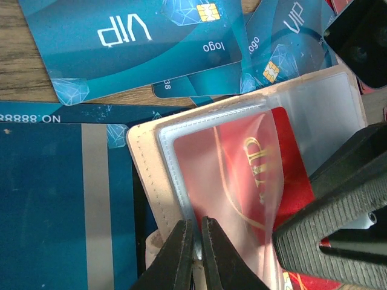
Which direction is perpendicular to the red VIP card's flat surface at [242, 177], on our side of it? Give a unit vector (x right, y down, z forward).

[0.38, -0.07, -0.92]

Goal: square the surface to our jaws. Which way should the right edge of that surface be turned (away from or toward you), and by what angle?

Turn it 23 degrees toward me.

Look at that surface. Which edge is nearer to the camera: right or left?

Left.

